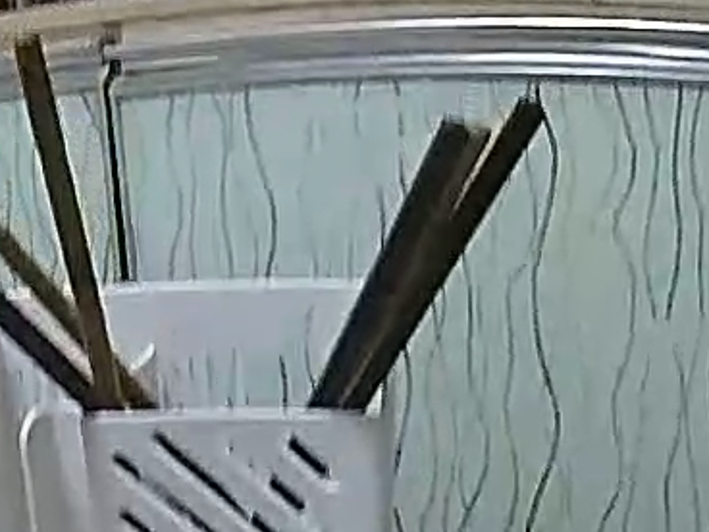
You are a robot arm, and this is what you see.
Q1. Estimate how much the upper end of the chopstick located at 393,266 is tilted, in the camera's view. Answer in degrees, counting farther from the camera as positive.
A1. -26

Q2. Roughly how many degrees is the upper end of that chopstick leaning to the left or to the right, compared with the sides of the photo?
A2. Right by 27 degrees.

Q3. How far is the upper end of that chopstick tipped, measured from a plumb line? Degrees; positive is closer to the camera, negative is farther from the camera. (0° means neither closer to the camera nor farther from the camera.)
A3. 20

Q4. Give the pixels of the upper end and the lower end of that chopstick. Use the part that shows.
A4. 465,122 and 319,410

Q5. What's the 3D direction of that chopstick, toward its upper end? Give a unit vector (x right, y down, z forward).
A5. x=0.39, y=-0.80, z=-0.45

